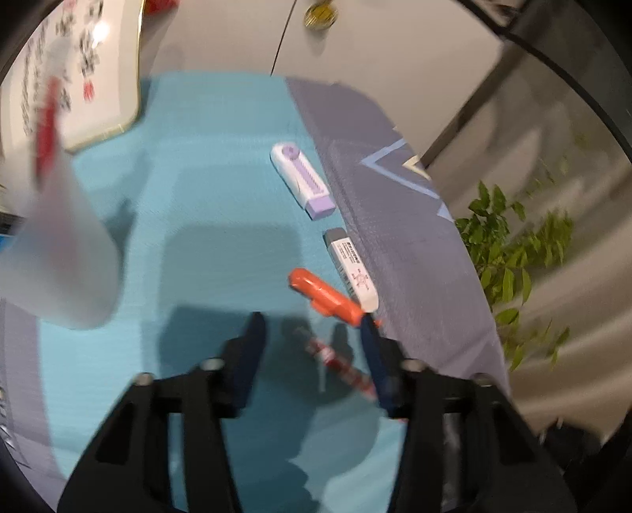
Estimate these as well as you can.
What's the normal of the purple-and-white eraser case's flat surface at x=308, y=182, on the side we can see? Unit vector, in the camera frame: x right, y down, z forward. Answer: [0.33, -0.42, -0.85]
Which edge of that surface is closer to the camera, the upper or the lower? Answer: Lower
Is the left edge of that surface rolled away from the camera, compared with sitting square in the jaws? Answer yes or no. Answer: No
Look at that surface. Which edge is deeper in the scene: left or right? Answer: Right
